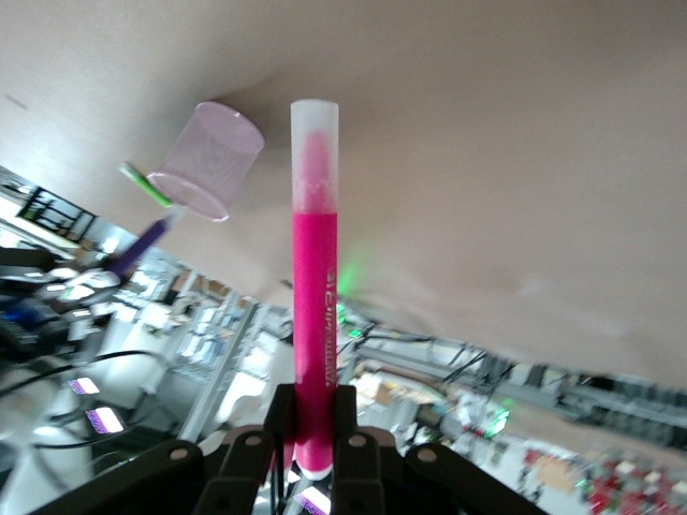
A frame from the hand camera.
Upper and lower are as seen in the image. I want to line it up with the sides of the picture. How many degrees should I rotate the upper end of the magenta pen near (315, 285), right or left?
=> 0°
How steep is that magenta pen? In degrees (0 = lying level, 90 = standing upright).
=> 58°
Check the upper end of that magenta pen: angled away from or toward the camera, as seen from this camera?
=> toward
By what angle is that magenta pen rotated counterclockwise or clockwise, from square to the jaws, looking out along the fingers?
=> 1° clockwise
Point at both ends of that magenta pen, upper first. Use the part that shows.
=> (316, 100) and (315, 480)
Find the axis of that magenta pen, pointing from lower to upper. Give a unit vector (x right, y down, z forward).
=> (0.01, -1.00, -0.09)
